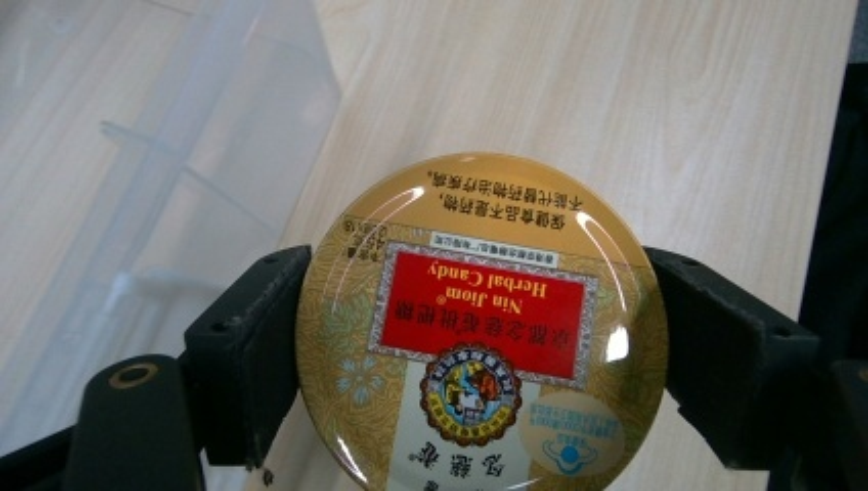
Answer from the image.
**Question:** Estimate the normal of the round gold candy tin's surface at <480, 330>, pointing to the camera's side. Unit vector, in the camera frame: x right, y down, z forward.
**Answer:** [0.00, -0.13, -0.99]

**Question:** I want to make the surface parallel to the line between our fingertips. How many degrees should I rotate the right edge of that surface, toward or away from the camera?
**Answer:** 0 degrees

